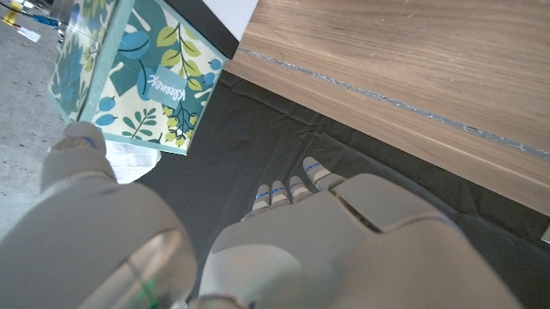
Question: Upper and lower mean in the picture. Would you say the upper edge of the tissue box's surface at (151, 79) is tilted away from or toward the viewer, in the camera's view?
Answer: Toward

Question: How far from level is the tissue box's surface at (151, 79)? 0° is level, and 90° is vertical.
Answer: 89°

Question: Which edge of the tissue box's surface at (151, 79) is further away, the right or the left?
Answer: Right

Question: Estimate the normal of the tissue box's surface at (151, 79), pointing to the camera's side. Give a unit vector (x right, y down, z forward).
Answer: (0.78, 0.44, -0.45)

